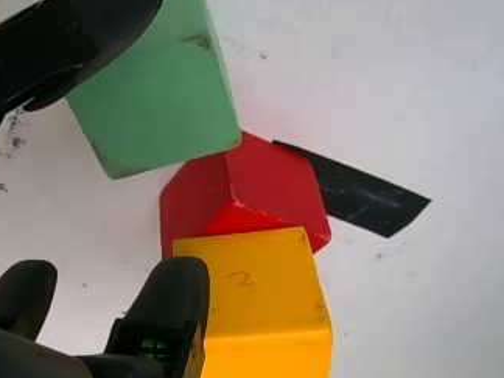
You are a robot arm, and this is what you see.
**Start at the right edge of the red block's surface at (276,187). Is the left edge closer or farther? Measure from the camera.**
Closer.

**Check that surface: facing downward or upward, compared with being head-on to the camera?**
Upward.

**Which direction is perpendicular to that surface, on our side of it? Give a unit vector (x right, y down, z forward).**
x=0.60, y=-0.63, z=-0.49

